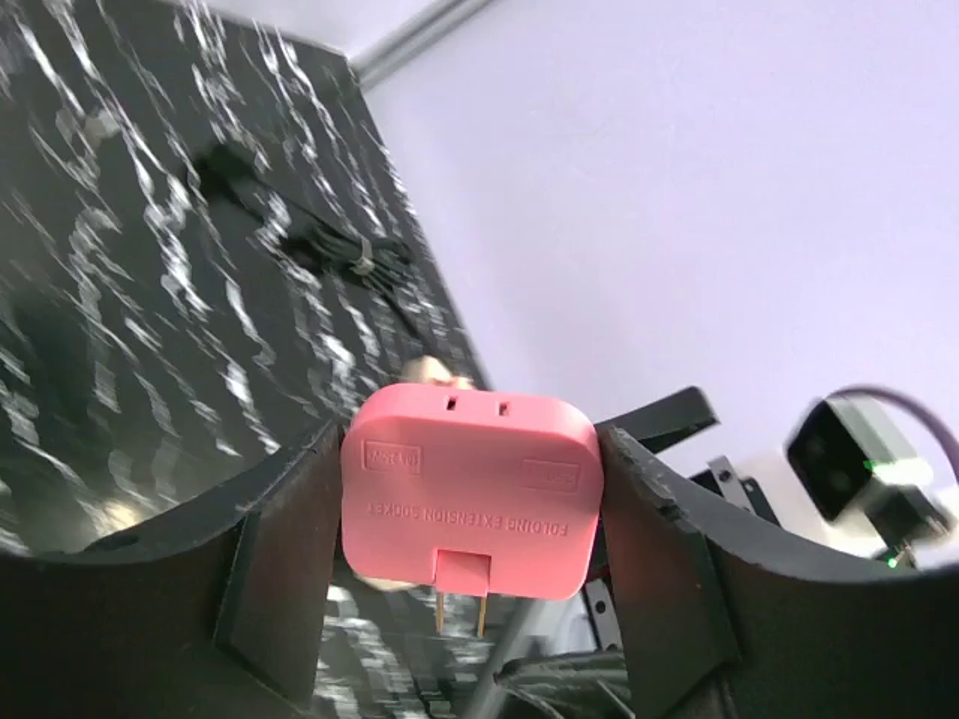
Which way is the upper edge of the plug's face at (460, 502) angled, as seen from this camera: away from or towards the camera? Towards.
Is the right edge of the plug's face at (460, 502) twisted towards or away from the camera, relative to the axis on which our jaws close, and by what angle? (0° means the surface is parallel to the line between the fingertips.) 4 degrees towards.
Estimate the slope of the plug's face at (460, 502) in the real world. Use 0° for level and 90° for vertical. 74 degrees.
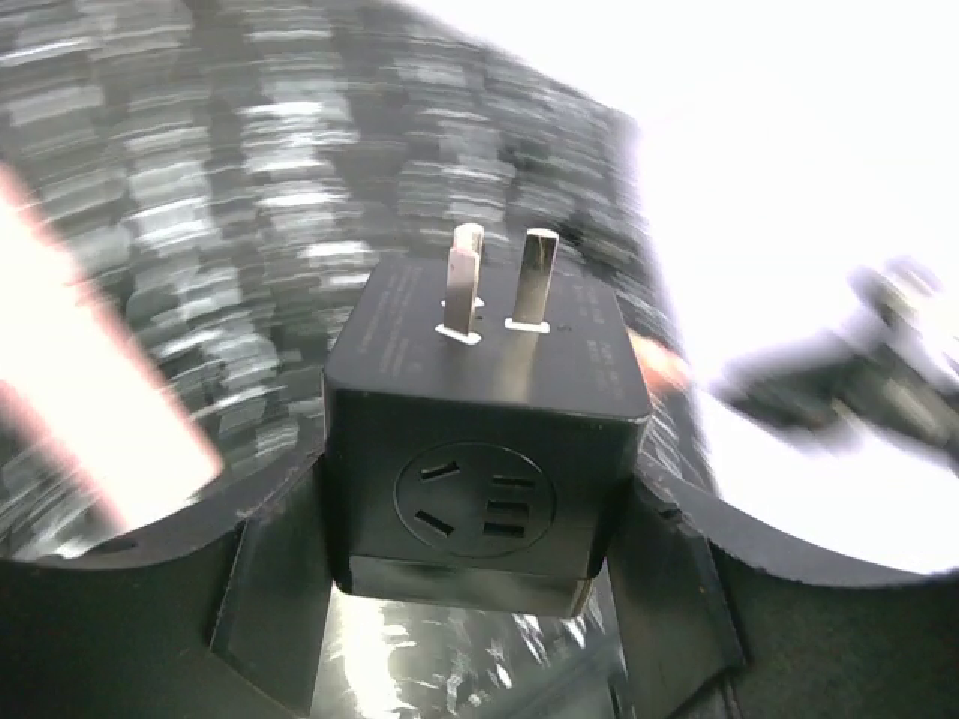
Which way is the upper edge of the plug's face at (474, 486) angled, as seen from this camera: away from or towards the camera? Towards.
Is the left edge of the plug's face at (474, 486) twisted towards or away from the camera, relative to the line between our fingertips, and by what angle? 2 degrees away.
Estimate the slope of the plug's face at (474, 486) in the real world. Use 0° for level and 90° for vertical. 63 degrees.
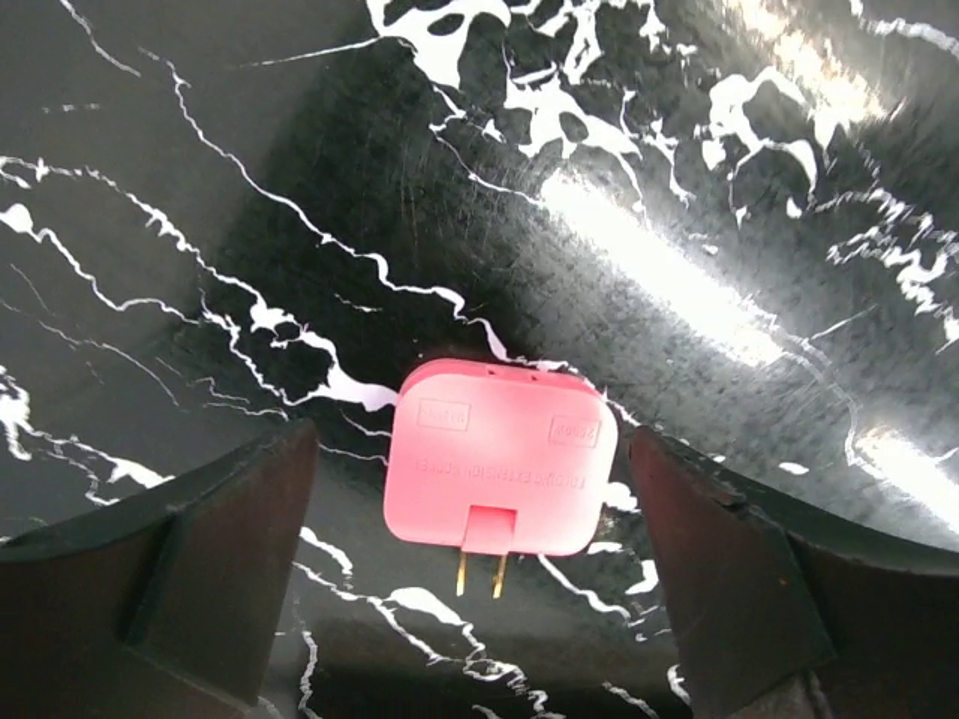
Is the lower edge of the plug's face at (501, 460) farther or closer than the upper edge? Farther.
